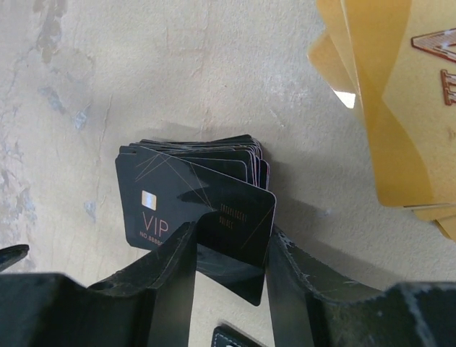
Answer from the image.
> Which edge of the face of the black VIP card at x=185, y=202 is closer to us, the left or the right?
the right edge
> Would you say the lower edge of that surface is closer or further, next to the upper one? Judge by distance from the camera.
further
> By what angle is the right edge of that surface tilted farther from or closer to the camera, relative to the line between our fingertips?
36 deg closer to the camera
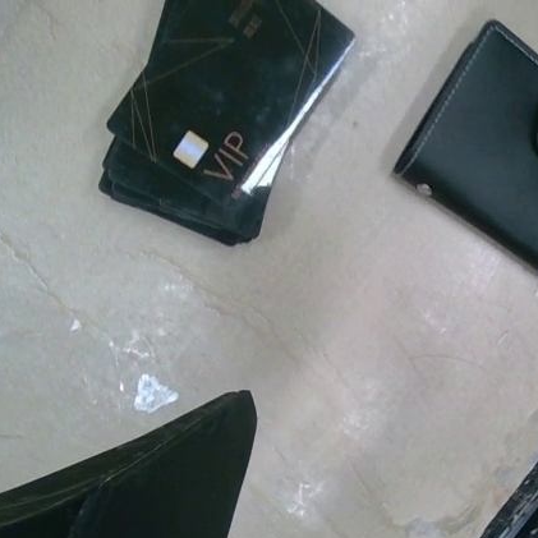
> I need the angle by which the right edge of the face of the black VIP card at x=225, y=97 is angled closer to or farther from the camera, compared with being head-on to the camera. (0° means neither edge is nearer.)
4 deg closer to the camera
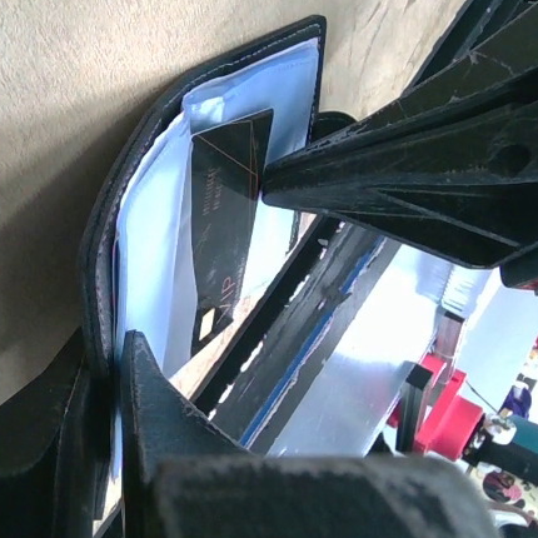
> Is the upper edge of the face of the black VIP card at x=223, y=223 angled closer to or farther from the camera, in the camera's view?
closer to the camera
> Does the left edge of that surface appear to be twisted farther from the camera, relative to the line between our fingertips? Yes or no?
no
